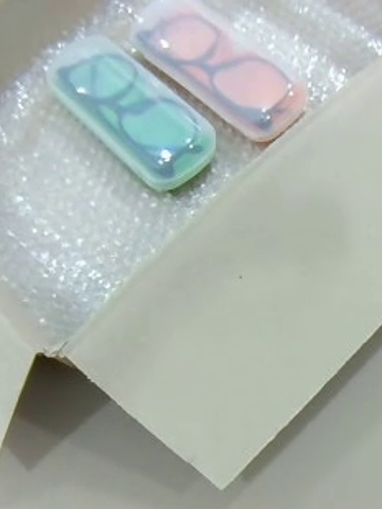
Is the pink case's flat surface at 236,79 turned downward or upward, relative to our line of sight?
Up
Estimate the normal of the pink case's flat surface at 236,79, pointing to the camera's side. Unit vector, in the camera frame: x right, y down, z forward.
x=-0.11, y=-0.37, z=-0.92
